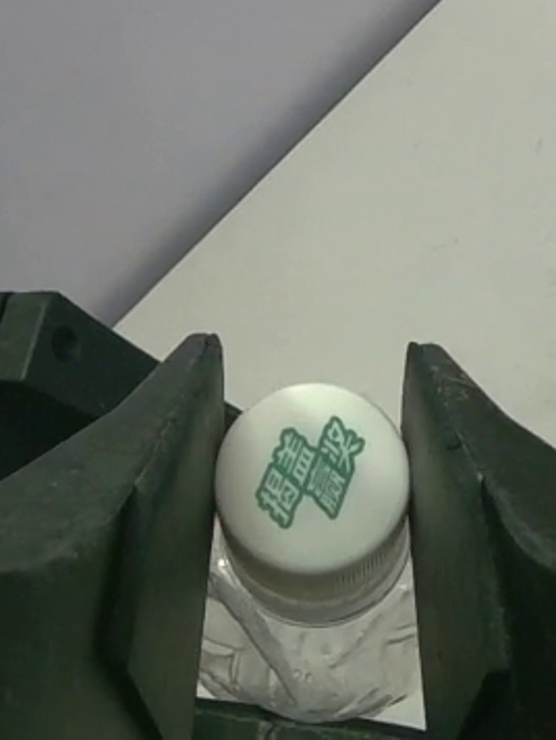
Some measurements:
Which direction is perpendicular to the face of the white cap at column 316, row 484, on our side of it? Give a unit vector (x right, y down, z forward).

x=-0.10, y=-0.40, z=-0.91

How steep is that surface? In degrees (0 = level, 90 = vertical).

13 degrees

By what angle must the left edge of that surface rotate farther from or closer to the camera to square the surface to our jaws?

Turn it 3 degrees closer to the camera

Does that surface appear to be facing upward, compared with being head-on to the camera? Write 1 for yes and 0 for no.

1

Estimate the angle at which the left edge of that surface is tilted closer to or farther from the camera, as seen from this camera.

4 degrees farther

